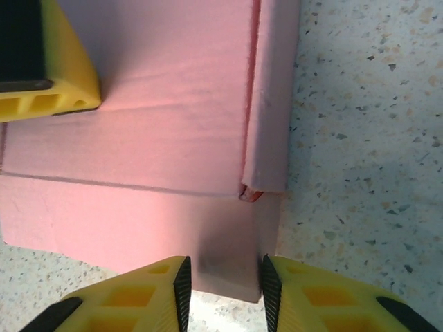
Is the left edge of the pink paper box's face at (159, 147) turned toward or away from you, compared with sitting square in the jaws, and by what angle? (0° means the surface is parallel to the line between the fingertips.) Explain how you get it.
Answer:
Normal (right, down, forward): x=-0.44, y=-0.07, z=-0.90
Line between the fingertips: x=1.00, y=-0.01, z=-0.01
Result: 25 degrees away
